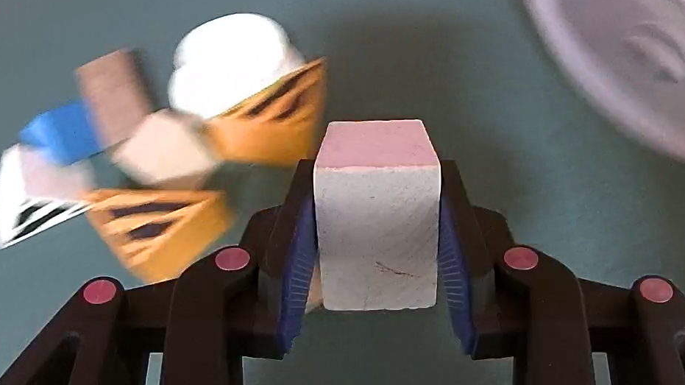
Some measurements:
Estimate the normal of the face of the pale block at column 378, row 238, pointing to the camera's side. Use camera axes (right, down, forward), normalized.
(-0.05, 0.47, -0.88)
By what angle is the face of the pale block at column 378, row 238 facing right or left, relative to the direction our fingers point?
1 degree right
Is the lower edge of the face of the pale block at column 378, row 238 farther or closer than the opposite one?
farther
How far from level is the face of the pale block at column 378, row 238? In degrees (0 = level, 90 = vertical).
54 degrees
